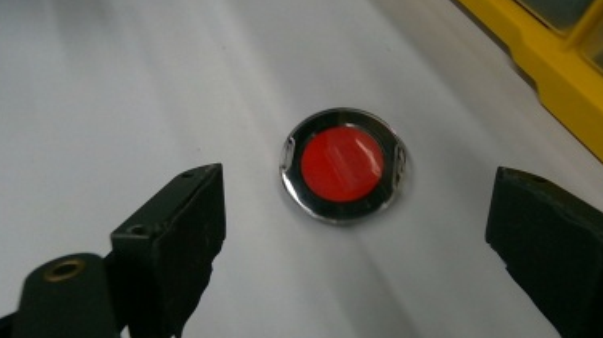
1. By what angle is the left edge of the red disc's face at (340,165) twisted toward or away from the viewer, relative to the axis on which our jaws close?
7° away from the viewer
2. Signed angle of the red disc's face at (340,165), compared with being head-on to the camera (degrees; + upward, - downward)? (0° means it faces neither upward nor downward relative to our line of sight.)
23
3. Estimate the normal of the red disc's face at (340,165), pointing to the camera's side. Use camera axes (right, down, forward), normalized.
(-0.17, -0.38, -0.91)
